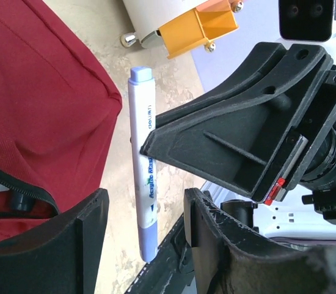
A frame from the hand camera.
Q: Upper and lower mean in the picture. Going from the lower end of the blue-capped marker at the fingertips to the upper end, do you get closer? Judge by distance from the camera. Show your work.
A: Ends: upper (139, 67); lower (147, 261)
Axis, lower to upper (right, down, forward): x=0.00, y=-0.92, z=-0.40
Result: yes
